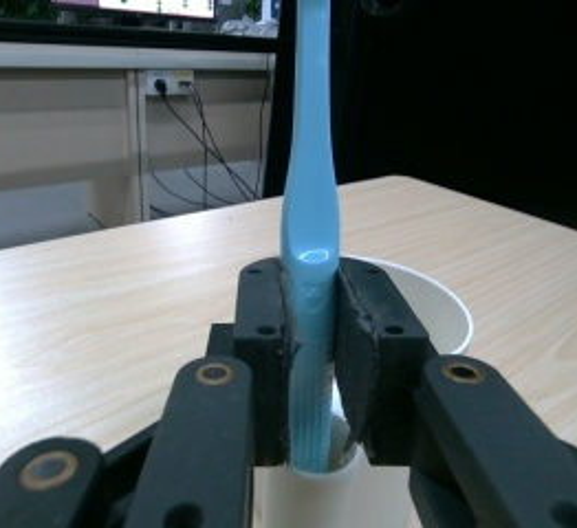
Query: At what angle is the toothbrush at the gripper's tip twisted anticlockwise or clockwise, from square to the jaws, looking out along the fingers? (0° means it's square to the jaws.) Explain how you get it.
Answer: Ends: upper (312,0); lower (312,471)
Axis, lower to upper (right, down, forward): x=-0.01, y=-0.99, z=-0.12
Fingers: x=-0.03, y=-0.30, z=0.95
Result: Anticlockwise by 1 deg.
